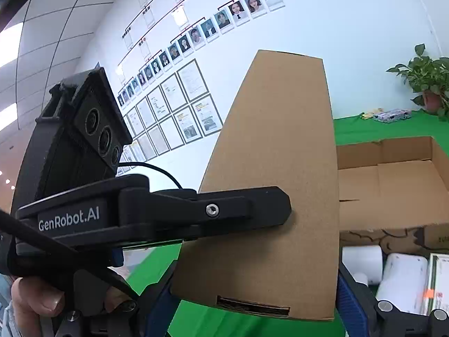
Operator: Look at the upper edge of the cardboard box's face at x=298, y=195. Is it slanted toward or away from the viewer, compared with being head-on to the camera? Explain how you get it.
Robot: Normal (right, down, forward): x=-0.13, y=-0.61, z=-0.78
Result: away
